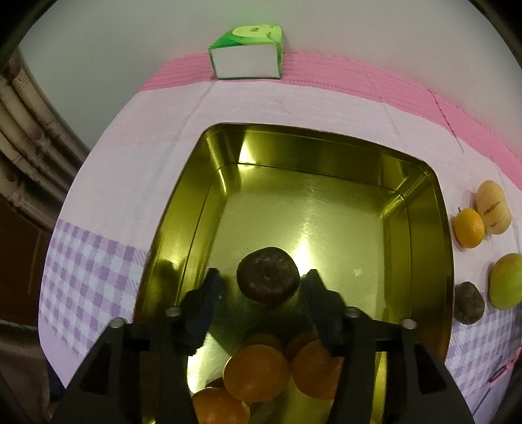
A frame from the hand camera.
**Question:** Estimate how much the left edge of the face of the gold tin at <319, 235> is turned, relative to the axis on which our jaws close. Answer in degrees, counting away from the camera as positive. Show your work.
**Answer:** Normal (right, down, forward): x=-0.05, y=-0.42, z=-0.91
Line between the fingertips: x=1.00, y=0.01, z=0.01
Result: 3

